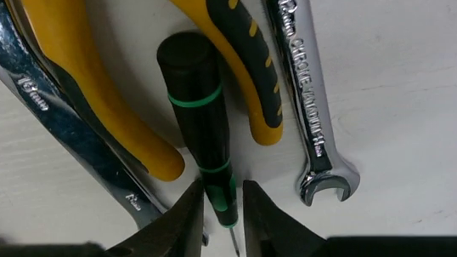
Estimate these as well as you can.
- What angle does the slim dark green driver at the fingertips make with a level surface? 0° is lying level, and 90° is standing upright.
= 3°
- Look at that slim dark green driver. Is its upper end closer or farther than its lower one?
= closer
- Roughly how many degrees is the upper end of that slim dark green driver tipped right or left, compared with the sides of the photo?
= 14° left
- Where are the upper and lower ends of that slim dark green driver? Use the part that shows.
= (181,32) and (230,229)
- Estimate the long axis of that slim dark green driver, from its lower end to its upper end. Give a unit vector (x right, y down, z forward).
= [-0.11, -0.67, -0.73]
